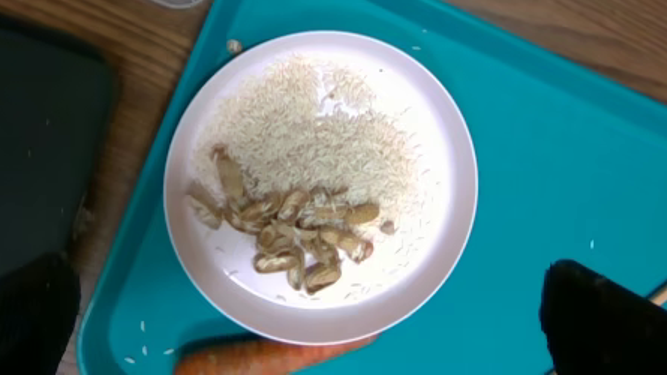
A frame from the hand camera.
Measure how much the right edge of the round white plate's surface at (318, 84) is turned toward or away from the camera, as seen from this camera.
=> away from the camera by 7 degrees
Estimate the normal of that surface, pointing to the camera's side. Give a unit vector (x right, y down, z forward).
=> [0.15, 0.20, -0.97]
